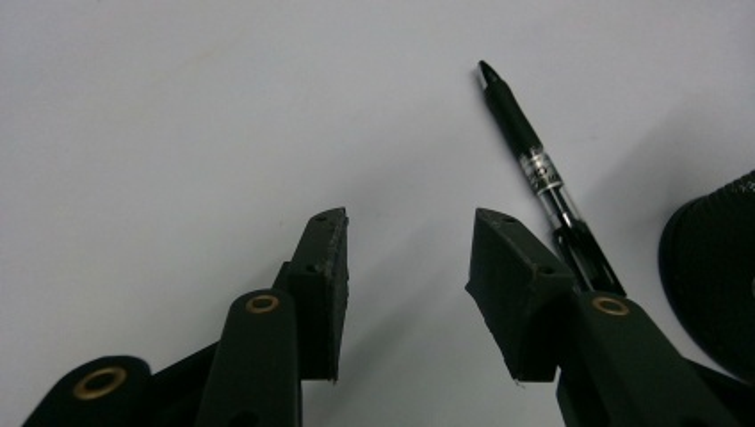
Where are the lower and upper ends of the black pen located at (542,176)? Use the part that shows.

(607,299) and (480,61)

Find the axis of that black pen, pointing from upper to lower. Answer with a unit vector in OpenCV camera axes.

(0.30, 0.88, -0.35)

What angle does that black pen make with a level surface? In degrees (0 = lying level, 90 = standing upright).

1 degree

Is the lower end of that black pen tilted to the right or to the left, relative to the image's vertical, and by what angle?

right by 28 degrees

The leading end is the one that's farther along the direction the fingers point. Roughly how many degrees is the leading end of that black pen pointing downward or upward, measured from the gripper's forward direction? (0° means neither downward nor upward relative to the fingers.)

up by 51 degrees

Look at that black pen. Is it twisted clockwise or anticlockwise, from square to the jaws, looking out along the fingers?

anticlockwise

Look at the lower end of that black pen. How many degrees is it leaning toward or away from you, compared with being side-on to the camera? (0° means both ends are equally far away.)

toward by 18 degrees

